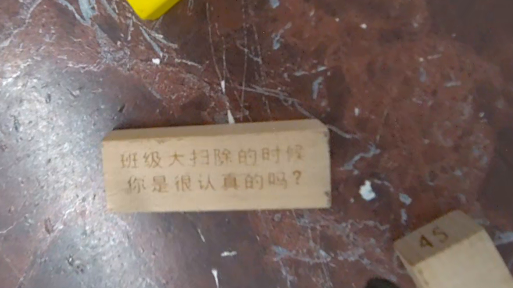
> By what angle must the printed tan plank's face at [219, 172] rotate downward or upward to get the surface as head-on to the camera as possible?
turn it up by 20°
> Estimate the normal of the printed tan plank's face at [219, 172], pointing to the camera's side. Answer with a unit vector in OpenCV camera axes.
[0.09, 0.28, -0.96]
